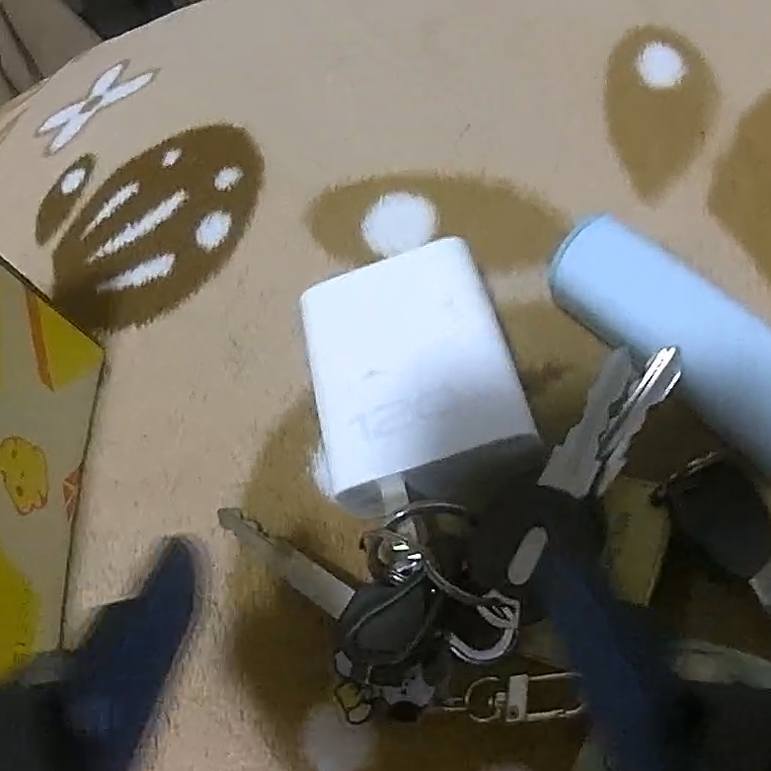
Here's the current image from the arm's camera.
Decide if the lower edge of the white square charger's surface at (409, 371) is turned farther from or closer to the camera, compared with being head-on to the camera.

Closer to the camera

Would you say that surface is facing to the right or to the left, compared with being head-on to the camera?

To the left

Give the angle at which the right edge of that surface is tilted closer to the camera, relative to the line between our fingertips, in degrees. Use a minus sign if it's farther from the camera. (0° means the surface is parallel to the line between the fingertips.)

19

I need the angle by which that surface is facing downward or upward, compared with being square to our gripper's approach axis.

Upward by 41 degrees

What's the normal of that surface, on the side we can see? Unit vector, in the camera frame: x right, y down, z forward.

[-0.31, -0.42, -0.85]

